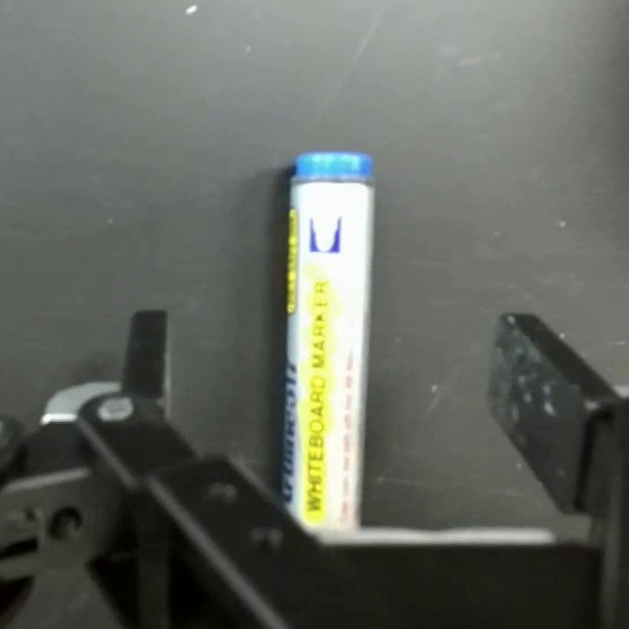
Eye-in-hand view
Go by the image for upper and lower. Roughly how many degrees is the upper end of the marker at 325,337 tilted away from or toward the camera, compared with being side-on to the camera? toward by 10 deg
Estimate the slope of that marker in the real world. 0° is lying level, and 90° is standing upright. 2 deg
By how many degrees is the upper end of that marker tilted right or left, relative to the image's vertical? right by 2 deg
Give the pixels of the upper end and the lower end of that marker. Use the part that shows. 330,152 and 320,528
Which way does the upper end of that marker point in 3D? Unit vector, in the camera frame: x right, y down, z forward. x=0.03, y=-0.99, z=-0.14
